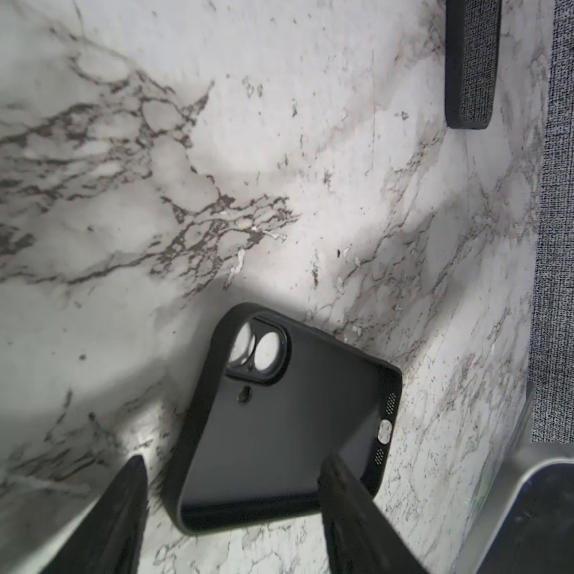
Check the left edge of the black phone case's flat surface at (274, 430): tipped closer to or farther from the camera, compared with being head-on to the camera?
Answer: closer to the camera
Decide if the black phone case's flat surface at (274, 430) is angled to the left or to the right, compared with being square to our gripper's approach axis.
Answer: to the right
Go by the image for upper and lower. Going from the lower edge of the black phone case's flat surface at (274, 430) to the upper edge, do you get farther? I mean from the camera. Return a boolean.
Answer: false
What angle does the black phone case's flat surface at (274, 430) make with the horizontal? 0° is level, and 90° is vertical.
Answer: 0°
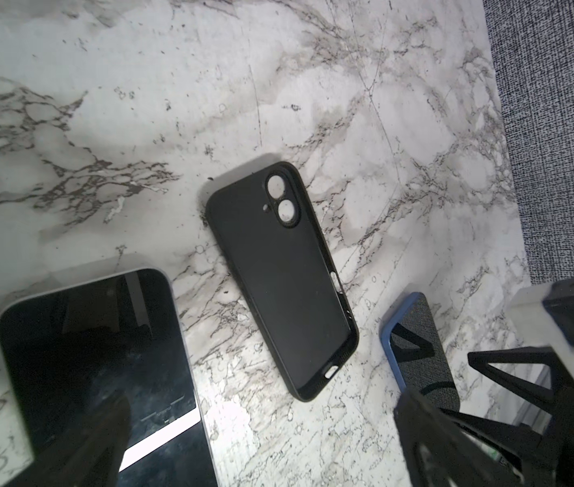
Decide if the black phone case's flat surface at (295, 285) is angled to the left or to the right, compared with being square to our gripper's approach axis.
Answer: to the right
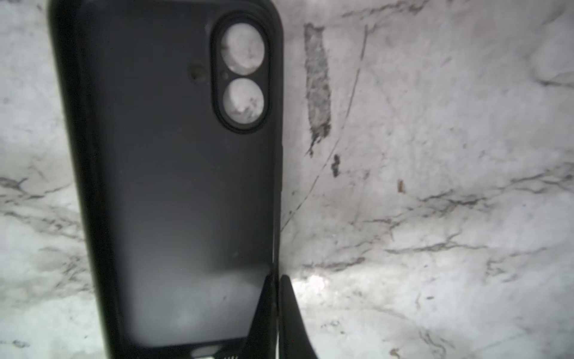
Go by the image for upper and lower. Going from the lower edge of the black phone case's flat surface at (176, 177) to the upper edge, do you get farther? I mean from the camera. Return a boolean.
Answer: false
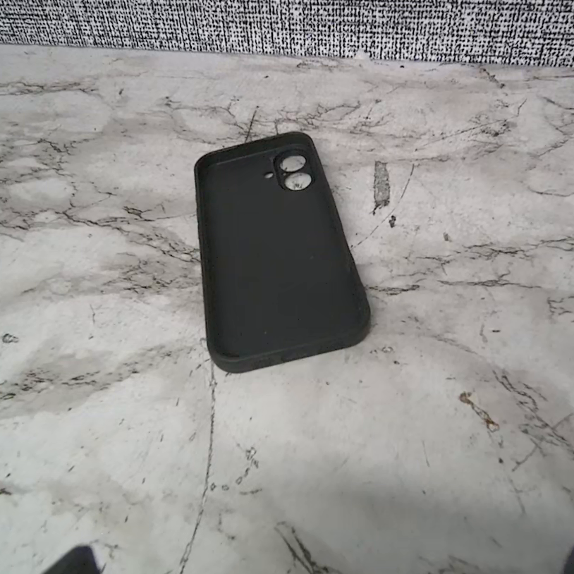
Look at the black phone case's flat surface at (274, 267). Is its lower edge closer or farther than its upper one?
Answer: closer
